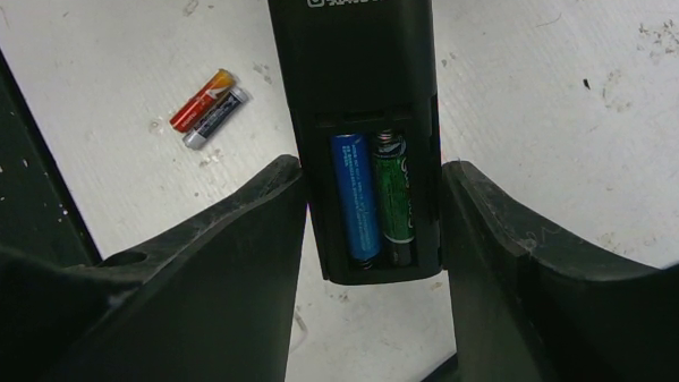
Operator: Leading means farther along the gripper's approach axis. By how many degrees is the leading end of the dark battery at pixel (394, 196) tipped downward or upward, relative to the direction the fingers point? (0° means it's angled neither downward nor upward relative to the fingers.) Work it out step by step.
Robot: Ends: upper (387, 130); lower (402, 266)
Axis, lower to upper (right, down, forward): (-0.14, -0.87, -0.47)
Fingers: (0.05, -0.86, 0.51)
Result: 60° up
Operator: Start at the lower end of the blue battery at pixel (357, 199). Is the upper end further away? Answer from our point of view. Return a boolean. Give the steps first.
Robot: Ends: upper (350, 134); lower (365, 267)
Axis, lower to upper (right, down, forward): (-0.12, -0.86, -0.50)
Result: false
